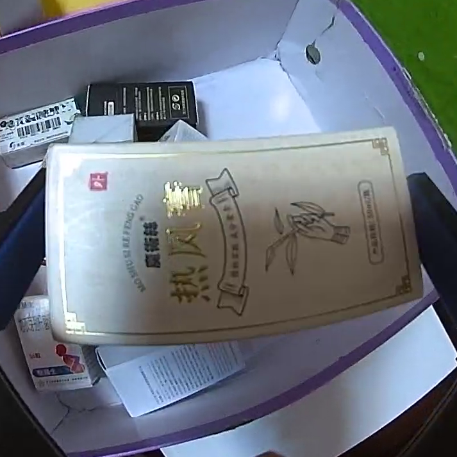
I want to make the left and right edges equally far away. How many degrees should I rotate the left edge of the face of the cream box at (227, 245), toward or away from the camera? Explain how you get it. Normal (right, down, forward): x=0.11, y=-0.07, z=-0.99
Result: Turn it 6 deg away from the camera.
